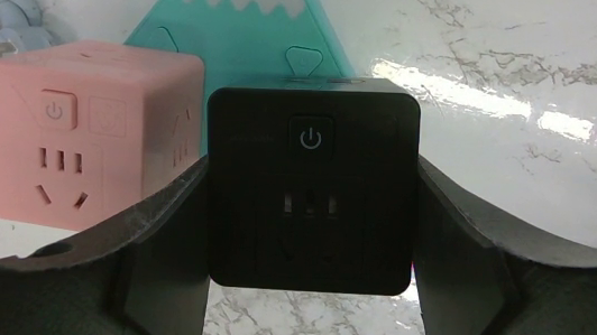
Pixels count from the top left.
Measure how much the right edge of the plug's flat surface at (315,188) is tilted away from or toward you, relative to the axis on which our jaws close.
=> 0°
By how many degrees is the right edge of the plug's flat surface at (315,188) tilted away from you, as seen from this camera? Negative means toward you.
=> 0
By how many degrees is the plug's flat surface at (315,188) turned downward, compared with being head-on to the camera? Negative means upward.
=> 13
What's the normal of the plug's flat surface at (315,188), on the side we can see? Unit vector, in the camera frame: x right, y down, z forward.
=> (-0.04, 0.18, -0.98)
